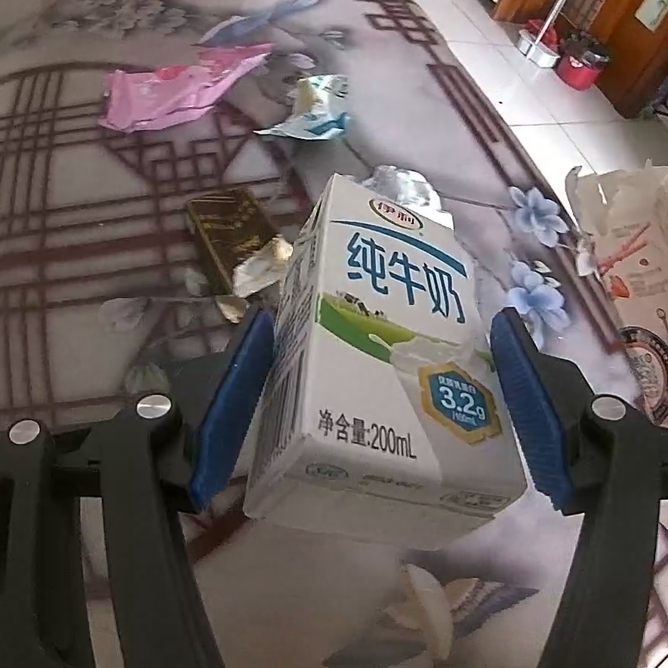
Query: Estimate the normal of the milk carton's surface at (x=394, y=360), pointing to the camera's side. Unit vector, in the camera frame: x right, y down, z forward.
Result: (0.40, -0.56, -0.73)
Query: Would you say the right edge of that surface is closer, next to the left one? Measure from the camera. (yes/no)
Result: no
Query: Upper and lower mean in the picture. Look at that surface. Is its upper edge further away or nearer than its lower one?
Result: further away
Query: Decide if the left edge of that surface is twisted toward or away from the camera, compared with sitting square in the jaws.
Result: toward
